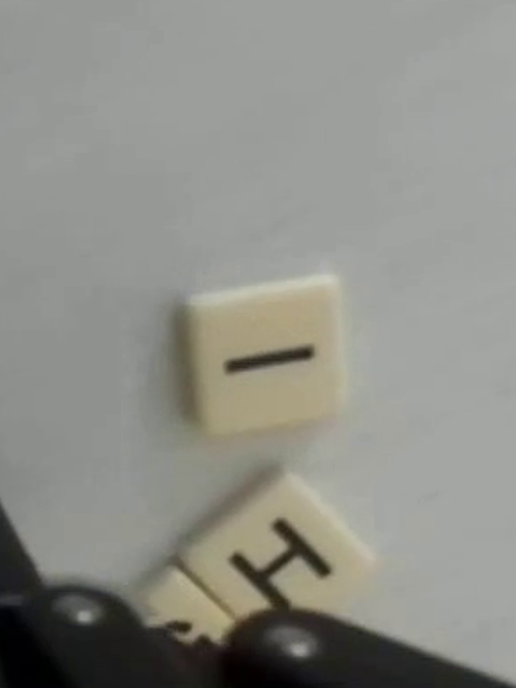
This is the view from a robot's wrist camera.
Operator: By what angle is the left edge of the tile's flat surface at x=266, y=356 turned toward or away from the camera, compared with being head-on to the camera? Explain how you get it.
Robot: Normal (right, down, forward): [0.36, 0.28, -0.89]
Result: toward the camera by 22°
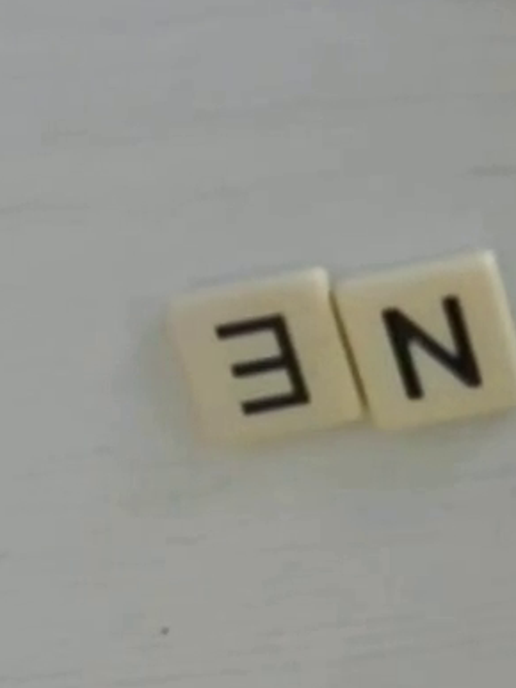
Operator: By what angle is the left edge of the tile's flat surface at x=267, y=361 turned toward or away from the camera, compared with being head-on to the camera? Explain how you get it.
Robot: Normal (right, down, forward): [-0.27, 0.26, -0.93]
Result: away from the camera by 16°
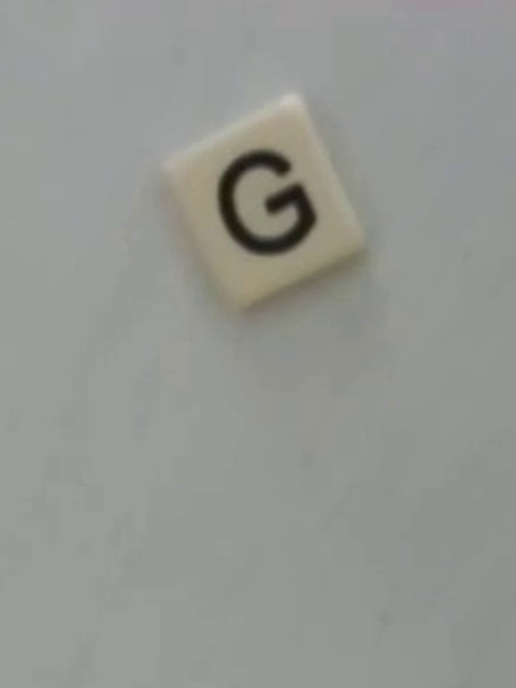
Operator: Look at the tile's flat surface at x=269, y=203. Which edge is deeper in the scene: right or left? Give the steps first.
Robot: Normal (right, down, forward): [-0.24, 0.13, -0.96]
Result: the left edge
